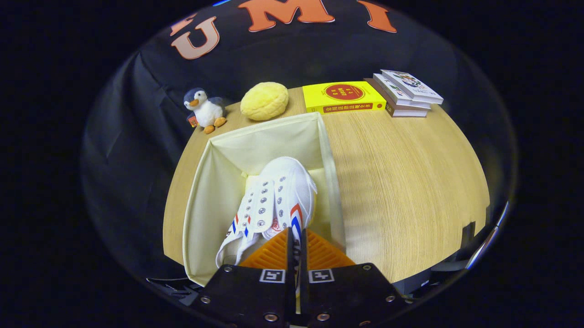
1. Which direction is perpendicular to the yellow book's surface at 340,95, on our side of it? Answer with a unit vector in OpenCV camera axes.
x=-0.24, y=-0.50, z=-0.83
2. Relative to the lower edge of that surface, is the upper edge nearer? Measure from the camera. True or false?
false
